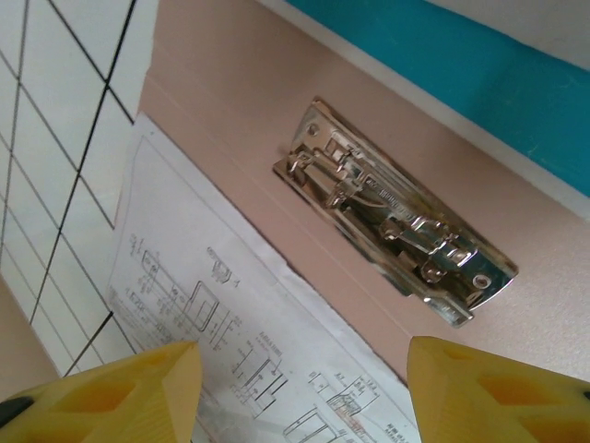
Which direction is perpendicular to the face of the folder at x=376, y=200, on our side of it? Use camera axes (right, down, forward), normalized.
[-0.58, 0.30, -0.75]

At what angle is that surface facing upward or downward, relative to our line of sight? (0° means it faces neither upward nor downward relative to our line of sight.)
Downward by 16 deg.

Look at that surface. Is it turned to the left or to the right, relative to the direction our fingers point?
To the left.

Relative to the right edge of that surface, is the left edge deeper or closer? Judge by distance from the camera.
Deeper.

